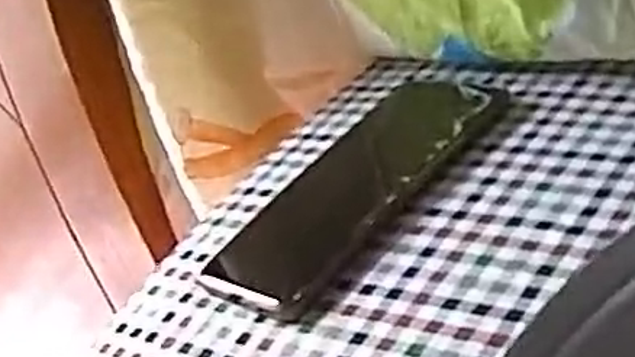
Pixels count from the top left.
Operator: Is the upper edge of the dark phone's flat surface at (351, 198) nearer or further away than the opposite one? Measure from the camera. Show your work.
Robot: Normal (right, down, forward): x=-0.38, y=-0.81, z=-0.44
Result: further away
